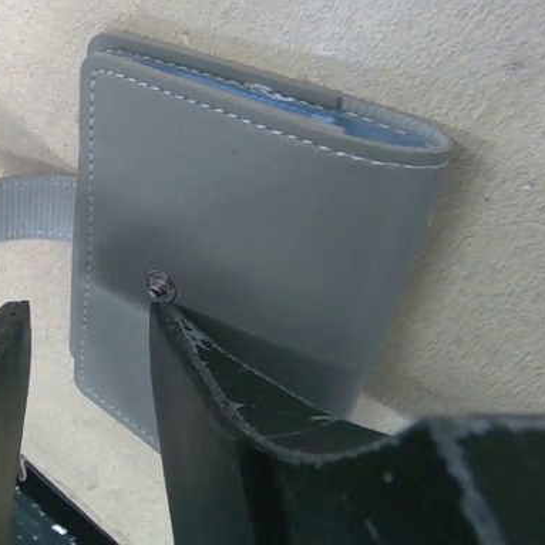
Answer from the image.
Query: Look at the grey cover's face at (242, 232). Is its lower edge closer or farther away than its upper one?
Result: farther away
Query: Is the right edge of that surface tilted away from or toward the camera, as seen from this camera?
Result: toward
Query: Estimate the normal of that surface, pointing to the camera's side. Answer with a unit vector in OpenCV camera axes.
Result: (-0.45, 0.43, -0.78)
